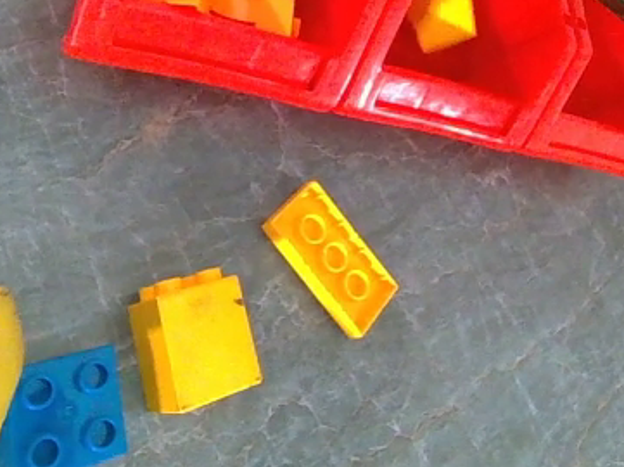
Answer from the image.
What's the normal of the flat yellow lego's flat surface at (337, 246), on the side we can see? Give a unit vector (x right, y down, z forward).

x=0.52, y=-0.20, z=-0.83

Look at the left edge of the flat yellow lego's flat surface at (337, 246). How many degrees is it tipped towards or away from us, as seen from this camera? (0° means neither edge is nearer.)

34° towards

